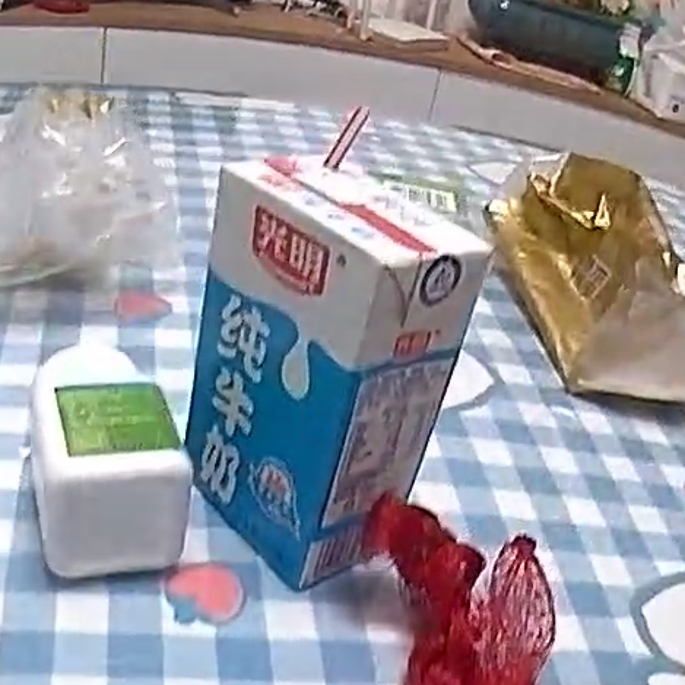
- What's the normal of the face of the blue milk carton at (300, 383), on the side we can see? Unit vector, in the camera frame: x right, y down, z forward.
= (-0.74, 0.17, -0.65)
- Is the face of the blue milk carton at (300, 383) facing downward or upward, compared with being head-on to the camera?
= Down
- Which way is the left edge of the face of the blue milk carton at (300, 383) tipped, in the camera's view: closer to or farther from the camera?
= Farther
